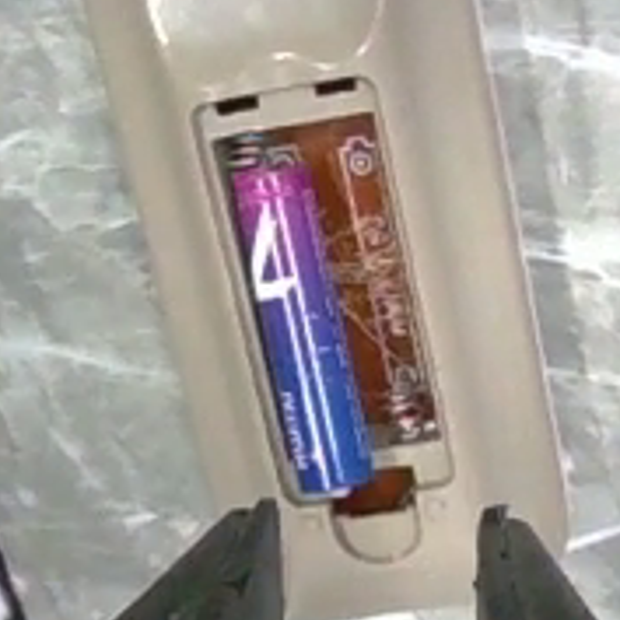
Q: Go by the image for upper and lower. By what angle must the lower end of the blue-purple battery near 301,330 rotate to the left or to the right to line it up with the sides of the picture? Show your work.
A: Ends: lower 340,495; upper 262,164
Result: turn it 13 degrees left
